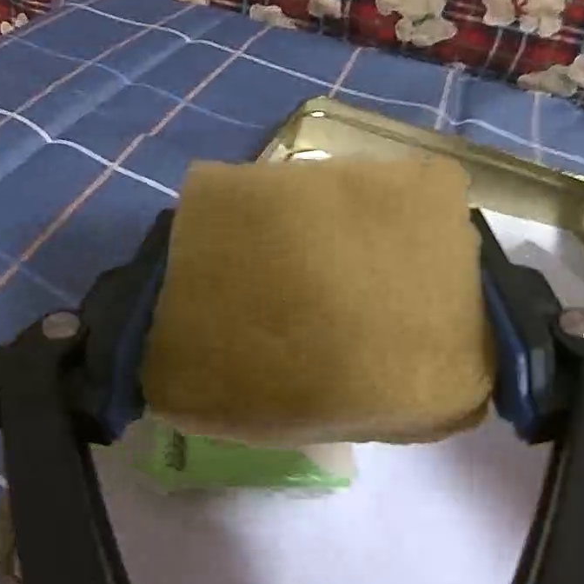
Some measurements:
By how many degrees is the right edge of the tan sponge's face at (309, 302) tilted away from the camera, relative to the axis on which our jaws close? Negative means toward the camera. -1
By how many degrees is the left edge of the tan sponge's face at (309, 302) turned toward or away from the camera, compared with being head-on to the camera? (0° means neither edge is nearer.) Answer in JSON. {"direction": "away", "degrees": 1}
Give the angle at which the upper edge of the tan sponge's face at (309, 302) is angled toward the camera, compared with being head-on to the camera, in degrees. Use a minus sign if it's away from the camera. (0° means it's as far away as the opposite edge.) -27
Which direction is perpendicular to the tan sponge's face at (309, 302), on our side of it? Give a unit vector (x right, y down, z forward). (-0.04, -0.47, -0.88)
